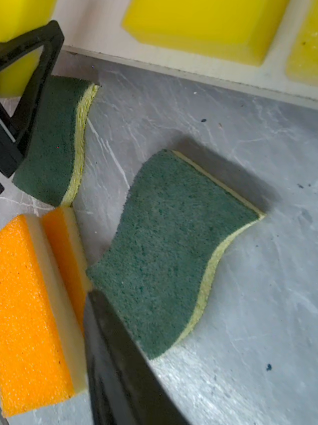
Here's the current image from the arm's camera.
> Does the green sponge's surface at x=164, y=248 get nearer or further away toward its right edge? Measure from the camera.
Nearer
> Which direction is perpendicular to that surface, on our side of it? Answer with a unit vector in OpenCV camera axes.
[-0.45, -0.03, -0.89]
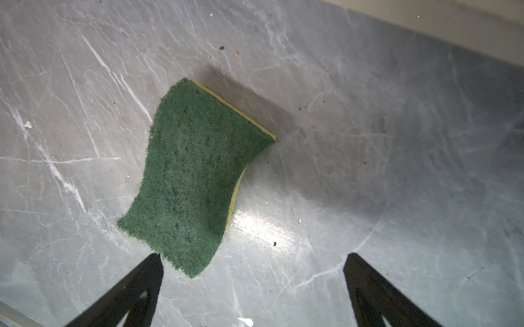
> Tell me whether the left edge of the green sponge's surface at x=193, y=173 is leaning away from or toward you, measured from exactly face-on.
Away from me
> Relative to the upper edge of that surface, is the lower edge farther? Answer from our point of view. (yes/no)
Yes
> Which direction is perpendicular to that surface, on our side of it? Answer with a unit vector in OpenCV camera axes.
[-0.14, 0.17, -0.98]
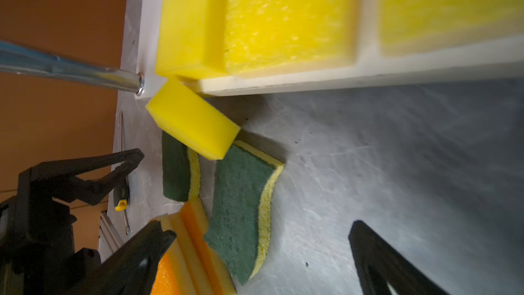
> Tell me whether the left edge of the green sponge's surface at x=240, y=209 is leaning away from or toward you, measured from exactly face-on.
Away from me
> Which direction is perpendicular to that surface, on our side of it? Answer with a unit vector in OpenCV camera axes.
[-0.64, 0.02, -0.77]
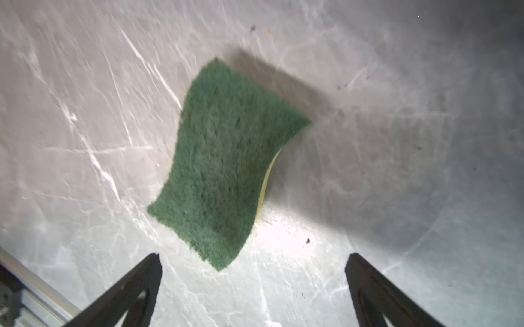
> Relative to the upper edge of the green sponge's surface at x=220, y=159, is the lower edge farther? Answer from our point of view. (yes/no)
Yes
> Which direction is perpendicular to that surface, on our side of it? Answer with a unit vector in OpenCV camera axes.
[-0.25, 0.14, -0.96]
